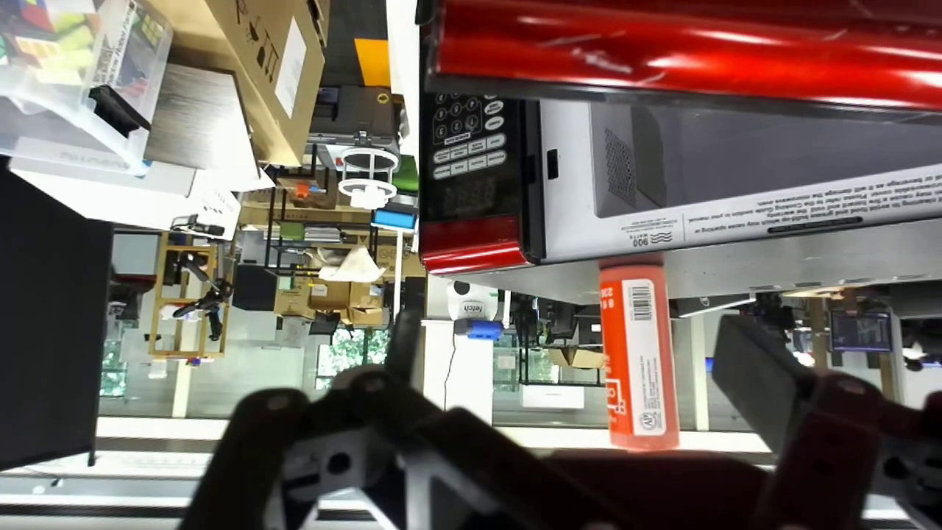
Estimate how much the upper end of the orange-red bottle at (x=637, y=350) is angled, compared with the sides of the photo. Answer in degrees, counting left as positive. 5
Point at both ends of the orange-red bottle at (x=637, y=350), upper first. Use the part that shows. (x=628, y=256) and (x=647, y=450)
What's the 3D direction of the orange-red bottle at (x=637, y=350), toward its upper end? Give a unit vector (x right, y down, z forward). x=-0.04, y=-0.98, z=0.19
